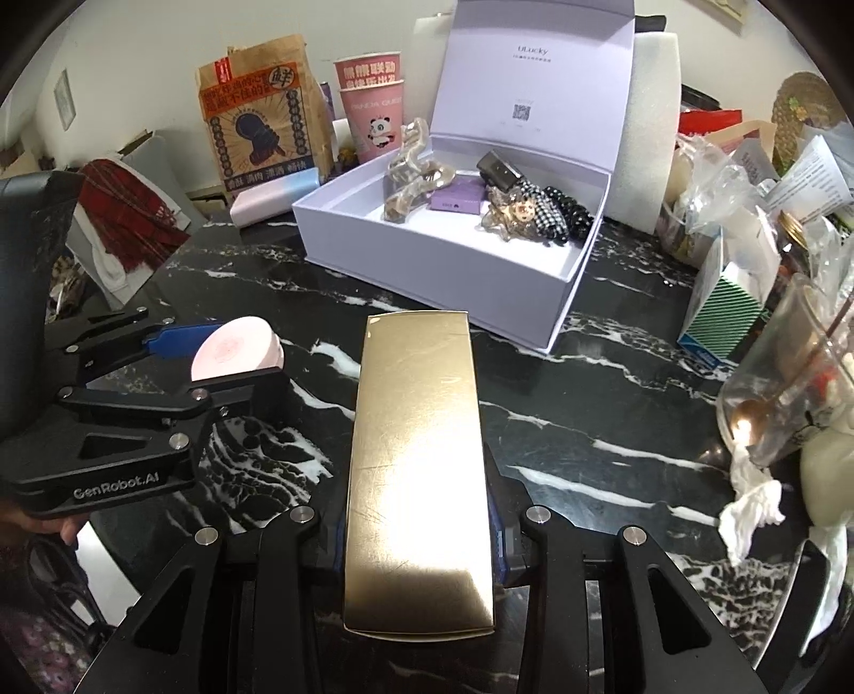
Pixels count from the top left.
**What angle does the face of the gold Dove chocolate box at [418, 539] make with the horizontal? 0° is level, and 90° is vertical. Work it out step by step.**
Normal (right, down, forward): (-0.02, -0.61, -0.79)
Up: (-0.06, -0.63, -0.78)
Result: 3°

